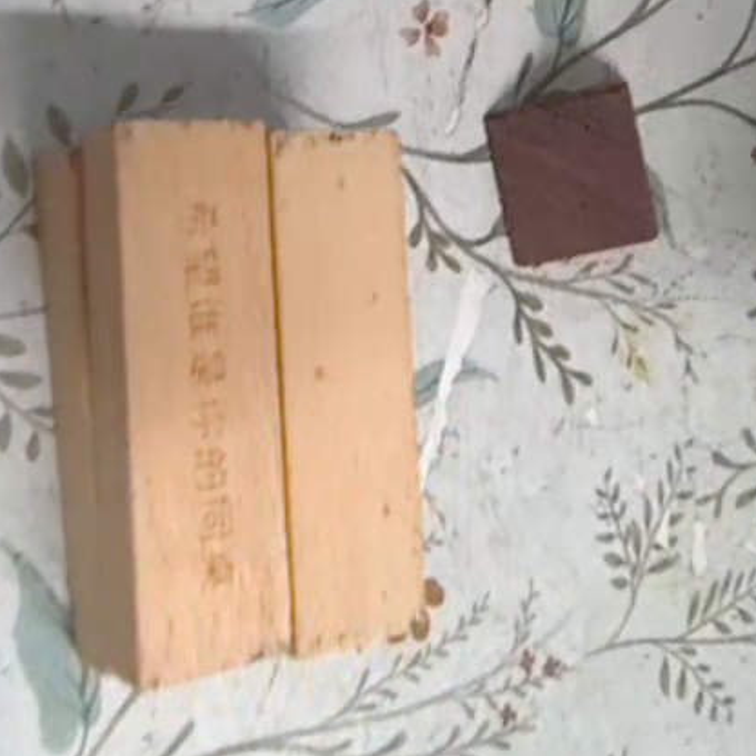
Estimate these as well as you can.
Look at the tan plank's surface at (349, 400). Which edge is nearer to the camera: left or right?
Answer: the left edge
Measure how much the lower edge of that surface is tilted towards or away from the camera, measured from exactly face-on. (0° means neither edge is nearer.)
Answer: 5 degrees away from the camera
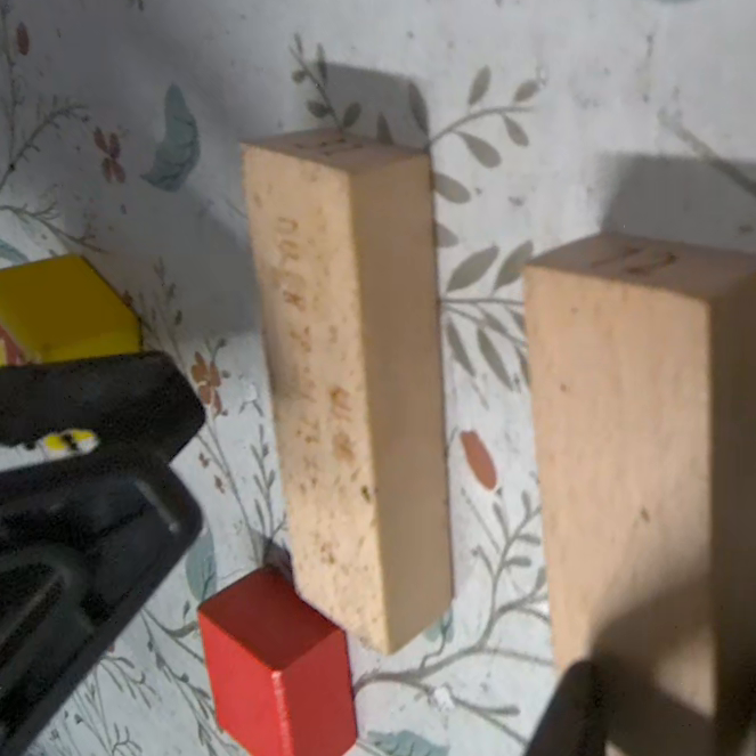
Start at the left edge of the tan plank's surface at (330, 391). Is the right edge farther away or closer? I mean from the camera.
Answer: closer
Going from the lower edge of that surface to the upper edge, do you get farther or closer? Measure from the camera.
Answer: closer
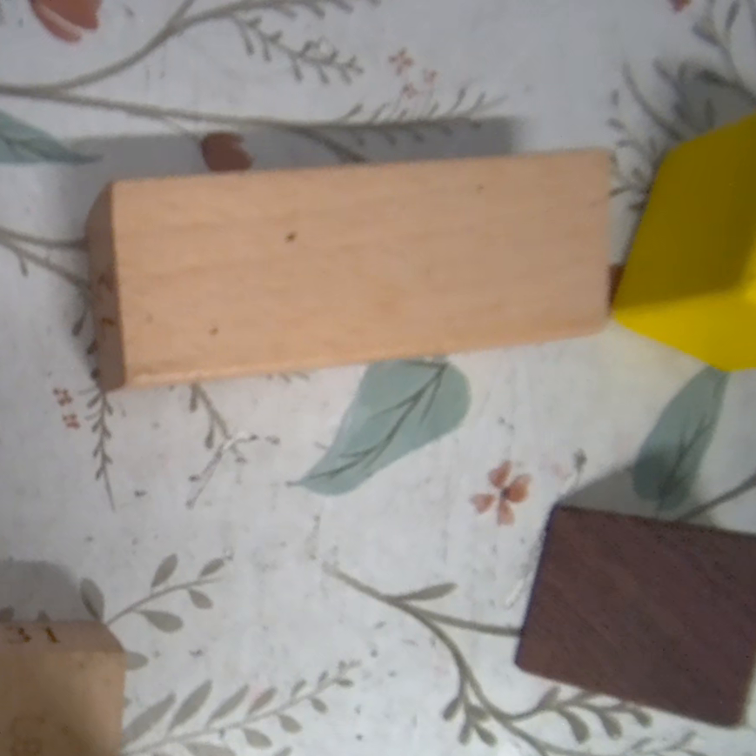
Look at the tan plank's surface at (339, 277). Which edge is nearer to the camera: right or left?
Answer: the left edge
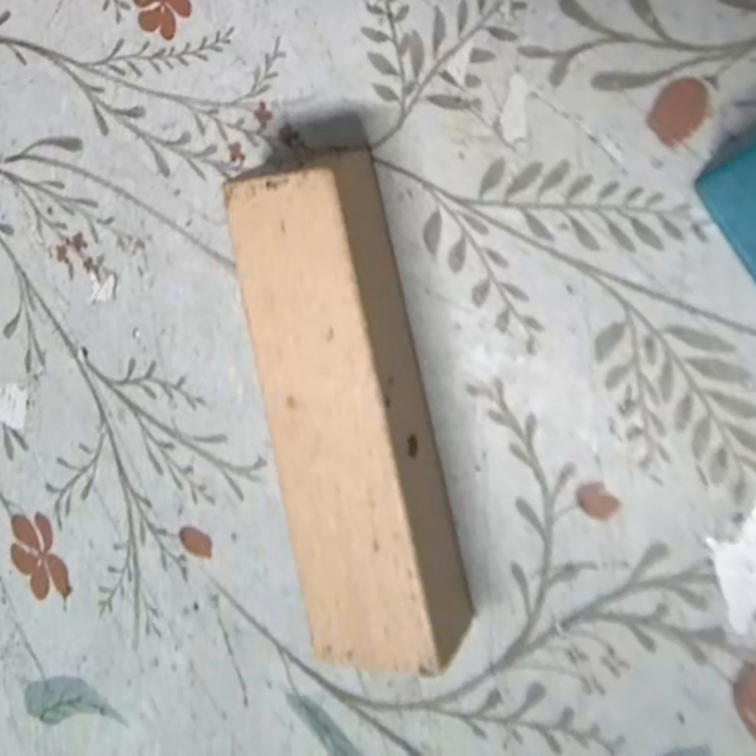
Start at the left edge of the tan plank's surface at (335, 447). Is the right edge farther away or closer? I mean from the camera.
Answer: closer
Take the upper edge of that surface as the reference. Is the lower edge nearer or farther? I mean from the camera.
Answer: farther
